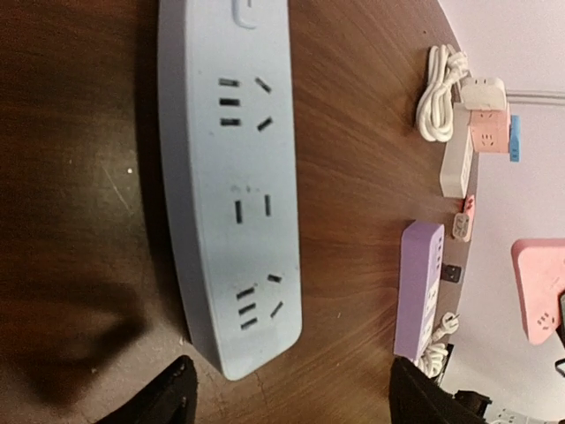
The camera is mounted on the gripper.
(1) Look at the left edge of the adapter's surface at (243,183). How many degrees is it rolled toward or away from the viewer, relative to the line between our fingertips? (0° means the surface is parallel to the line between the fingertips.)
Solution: Toward by 47 deg.
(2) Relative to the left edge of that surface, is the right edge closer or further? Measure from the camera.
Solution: Further.
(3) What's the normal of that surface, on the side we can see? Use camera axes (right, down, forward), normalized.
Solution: x=0.71, y=0.11, z=-0.70
